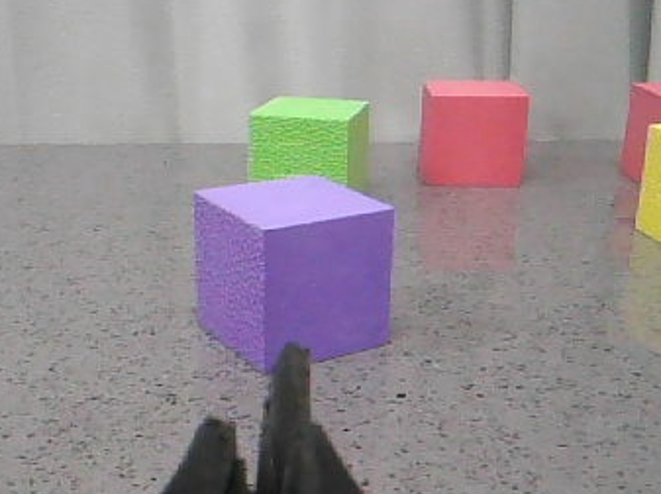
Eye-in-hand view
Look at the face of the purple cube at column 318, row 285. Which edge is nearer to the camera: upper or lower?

upper

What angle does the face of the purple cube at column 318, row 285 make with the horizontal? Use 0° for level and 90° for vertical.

90°

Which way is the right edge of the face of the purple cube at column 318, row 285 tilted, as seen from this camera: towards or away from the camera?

away

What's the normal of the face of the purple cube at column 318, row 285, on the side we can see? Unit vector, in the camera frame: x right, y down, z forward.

[0.53, 0.29, -0.80]

